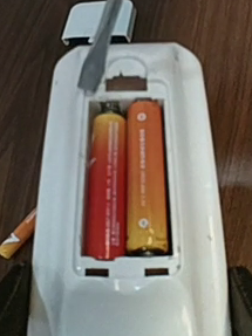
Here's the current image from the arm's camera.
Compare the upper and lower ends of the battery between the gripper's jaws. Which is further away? upper
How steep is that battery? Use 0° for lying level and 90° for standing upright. 8°
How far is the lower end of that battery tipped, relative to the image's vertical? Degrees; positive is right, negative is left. -3
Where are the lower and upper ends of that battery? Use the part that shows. (103, 260) and (111, 102)
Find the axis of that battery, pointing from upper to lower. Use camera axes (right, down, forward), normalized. [-0.02, 0.89, -0.45]
